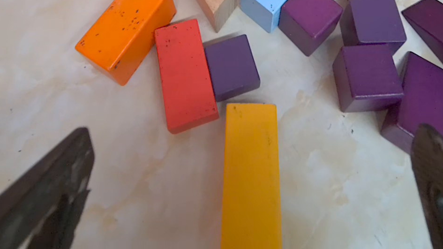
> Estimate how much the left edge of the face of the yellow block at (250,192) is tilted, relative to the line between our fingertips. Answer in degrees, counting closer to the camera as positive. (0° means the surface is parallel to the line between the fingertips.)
-1
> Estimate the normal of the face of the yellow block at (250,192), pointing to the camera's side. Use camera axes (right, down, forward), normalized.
[-0.08, -0.26, -0.96]
